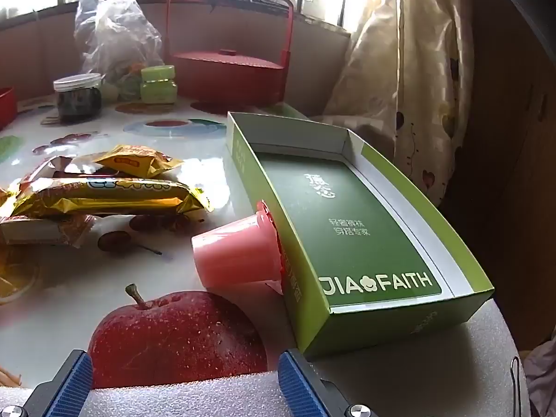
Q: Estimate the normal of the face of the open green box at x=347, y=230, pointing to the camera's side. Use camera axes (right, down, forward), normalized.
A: (0.21, -0.81, -0.54)
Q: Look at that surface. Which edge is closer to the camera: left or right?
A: the left edge
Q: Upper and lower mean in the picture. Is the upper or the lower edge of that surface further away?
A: the upper edge
